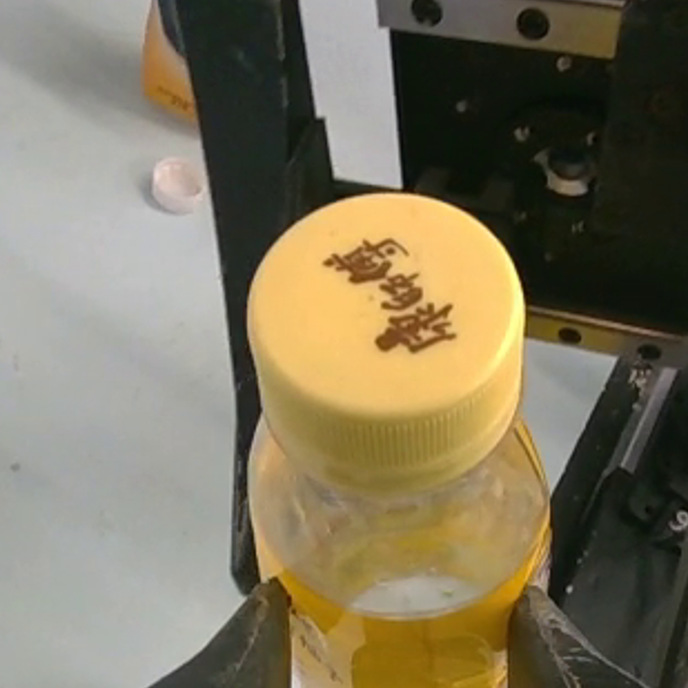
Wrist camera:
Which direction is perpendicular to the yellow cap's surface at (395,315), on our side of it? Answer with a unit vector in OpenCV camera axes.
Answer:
(-0.08, -0.59, -0.80)
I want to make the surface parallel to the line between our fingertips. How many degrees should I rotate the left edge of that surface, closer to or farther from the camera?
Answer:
0°
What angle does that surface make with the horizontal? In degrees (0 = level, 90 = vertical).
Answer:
22°
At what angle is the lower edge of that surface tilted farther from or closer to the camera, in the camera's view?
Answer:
closer to the camera by 38°
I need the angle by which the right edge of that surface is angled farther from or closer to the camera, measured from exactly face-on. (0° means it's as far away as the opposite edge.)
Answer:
closer to the camera by 3°
